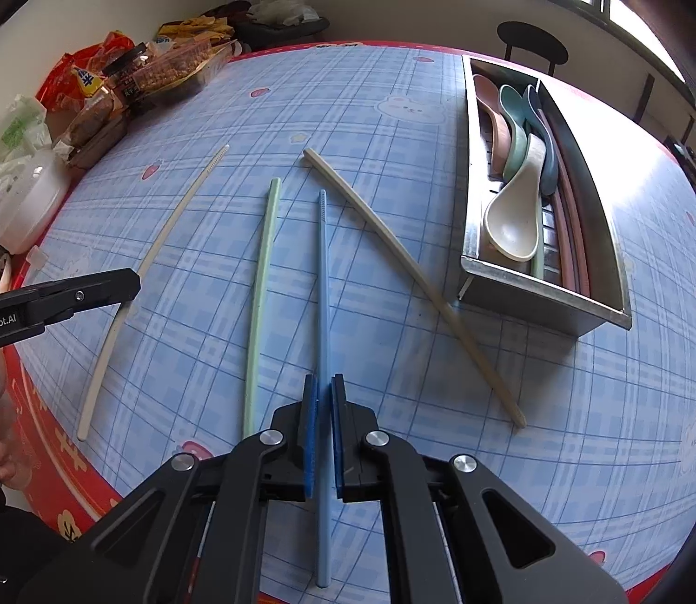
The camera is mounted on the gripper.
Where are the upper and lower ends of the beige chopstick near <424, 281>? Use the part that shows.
<304, 149> and <522, 428>

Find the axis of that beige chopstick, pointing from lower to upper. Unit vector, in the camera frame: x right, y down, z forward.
[-0.52, -0.78, 0.36]

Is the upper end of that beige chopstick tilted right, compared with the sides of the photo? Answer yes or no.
No.

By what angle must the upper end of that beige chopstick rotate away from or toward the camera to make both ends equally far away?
Turn it toward the camera by 23°.

